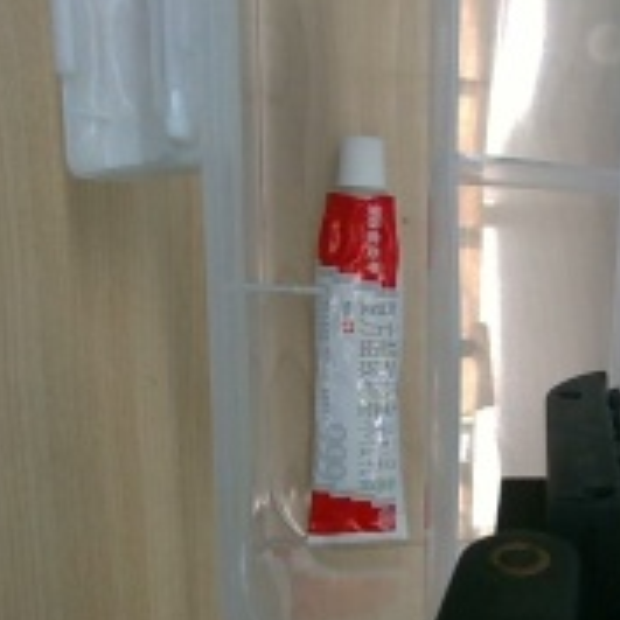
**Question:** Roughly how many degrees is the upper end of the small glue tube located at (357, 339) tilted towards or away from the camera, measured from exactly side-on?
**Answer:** 5° towards.

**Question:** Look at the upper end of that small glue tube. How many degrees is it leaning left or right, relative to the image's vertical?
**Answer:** 1° right.

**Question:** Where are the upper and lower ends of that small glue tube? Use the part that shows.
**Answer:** (361, 136) and (353, 536)

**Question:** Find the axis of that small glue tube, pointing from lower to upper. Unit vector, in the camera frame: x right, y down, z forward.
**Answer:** x=0.02, y=-1.00, z=-0.05

